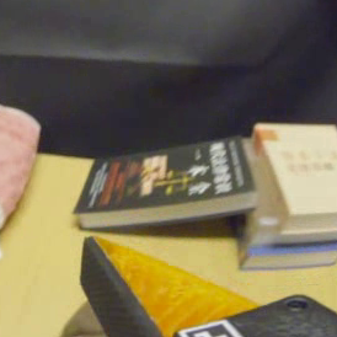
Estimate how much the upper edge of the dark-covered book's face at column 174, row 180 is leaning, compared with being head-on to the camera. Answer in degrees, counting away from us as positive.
51
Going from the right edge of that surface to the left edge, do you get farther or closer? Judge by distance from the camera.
farther
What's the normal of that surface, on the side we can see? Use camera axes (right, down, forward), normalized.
[-0.21, -0.78, -0.59]
